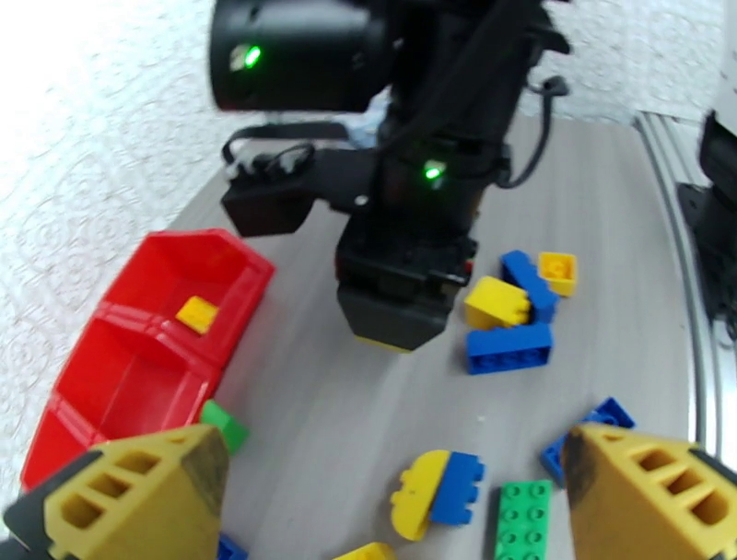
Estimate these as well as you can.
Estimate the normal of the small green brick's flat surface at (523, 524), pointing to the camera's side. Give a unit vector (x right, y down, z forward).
x=-0.26, y=-0.65, z=-0.71
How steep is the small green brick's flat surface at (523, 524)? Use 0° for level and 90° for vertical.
2°
